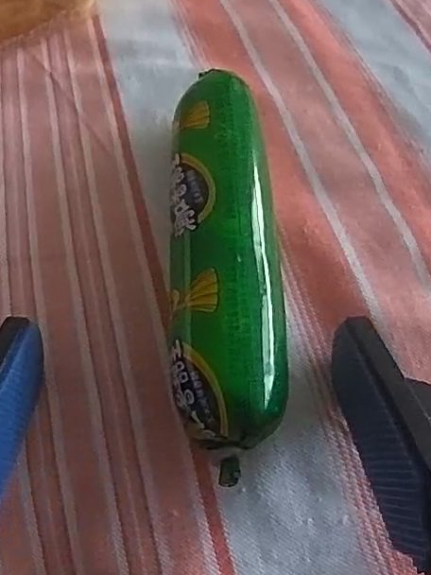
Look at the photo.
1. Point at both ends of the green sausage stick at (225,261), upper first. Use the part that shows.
(213,70) and (234,450)
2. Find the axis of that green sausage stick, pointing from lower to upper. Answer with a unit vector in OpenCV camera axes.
[-0.04, -0.90, 0.43]
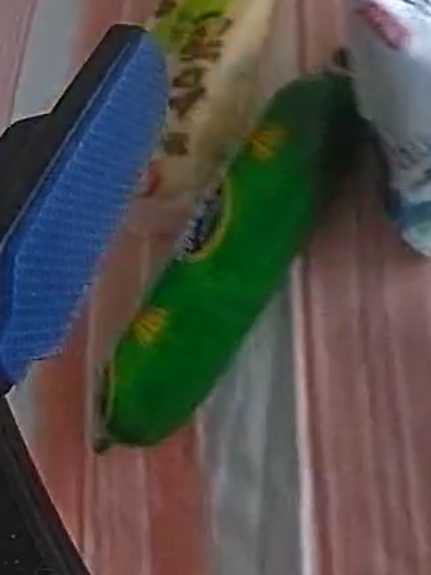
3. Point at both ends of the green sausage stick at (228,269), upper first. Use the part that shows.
(348,75) and (107,456)
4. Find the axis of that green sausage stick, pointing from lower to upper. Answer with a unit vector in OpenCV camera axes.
[0.52, -0.85, -0.10]
